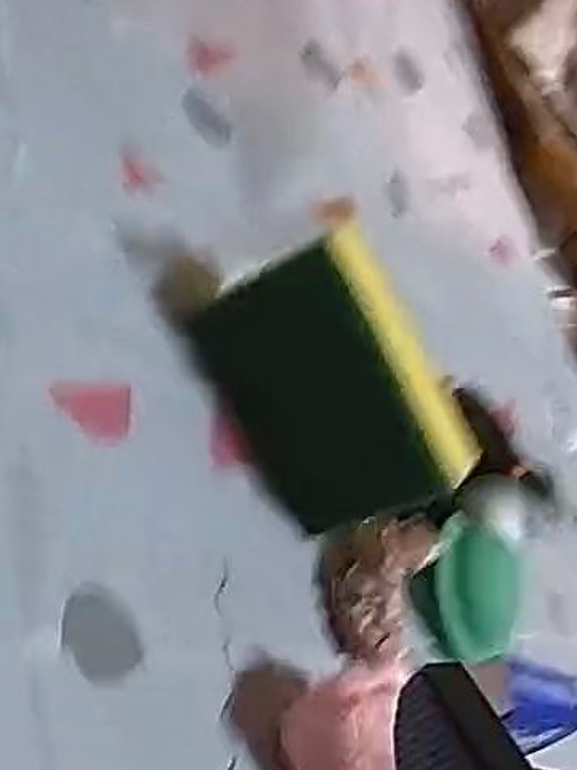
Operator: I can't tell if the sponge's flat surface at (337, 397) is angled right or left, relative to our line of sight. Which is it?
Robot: left
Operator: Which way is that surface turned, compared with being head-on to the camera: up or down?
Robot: down
